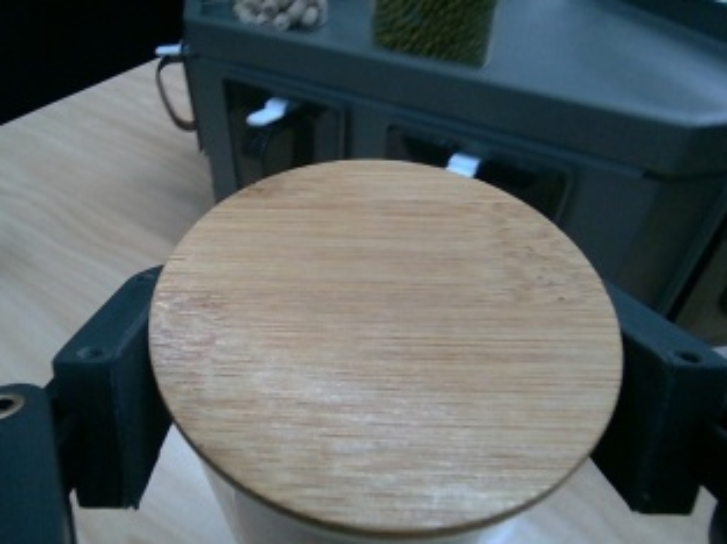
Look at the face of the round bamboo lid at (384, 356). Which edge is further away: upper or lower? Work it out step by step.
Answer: Normal (right, down, forward): (0.07, -0.67, -0.74)
Result: upper
